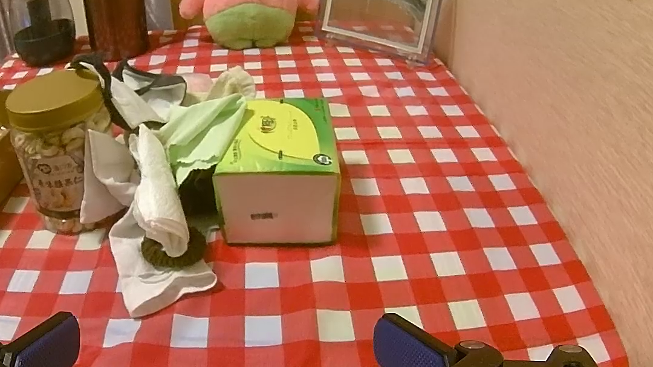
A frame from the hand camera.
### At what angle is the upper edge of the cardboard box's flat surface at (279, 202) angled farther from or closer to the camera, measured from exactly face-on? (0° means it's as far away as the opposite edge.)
39 deg closer to the camera

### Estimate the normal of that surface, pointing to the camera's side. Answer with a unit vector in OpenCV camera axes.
x=0.07, y=0.60, z=-0.80

